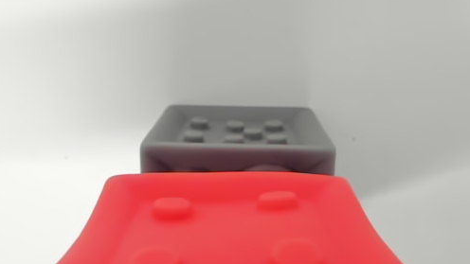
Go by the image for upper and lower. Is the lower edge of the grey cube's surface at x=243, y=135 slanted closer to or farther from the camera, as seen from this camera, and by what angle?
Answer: 74 degrees closer
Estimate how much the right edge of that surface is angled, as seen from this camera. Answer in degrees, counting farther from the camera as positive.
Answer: 0
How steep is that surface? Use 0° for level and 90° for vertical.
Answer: 89 degrees
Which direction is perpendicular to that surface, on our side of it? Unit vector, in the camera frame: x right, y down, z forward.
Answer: [0.00, -0.97, -0.26]
